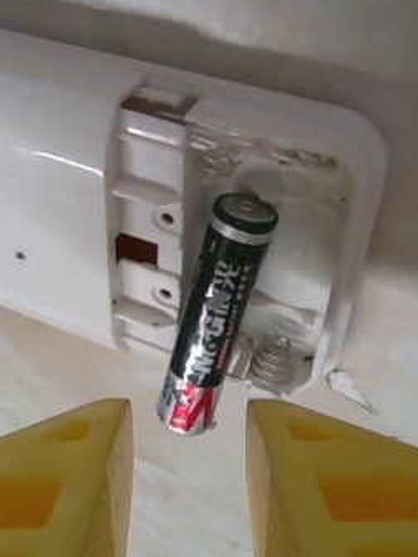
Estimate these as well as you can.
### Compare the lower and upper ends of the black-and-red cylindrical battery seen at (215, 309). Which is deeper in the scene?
lower

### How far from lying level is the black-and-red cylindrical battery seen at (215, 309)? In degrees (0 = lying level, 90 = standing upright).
9°

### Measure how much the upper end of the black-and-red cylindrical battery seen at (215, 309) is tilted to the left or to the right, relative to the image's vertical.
16° right

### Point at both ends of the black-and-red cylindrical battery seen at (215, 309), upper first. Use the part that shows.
(249, 191) and (179, 433)

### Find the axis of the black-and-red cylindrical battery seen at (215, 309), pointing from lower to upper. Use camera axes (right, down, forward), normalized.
(0.22, -0.78, -0.59)

